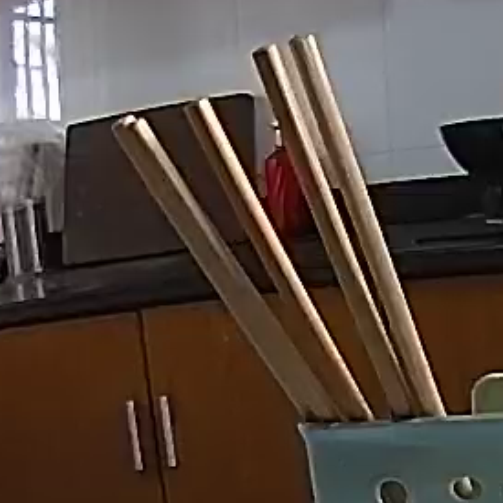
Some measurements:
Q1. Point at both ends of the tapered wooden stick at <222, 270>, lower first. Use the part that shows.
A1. <325, 421> and <122, 118>

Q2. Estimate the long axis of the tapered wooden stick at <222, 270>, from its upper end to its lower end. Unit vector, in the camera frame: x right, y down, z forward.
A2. x=0.53, y=0.80, z=0.28

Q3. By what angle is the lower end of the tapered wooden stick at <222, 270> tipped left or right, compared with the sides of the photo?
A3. 34 degrees right.

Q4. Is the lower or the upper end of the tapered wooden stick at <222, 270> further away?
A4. Lower.

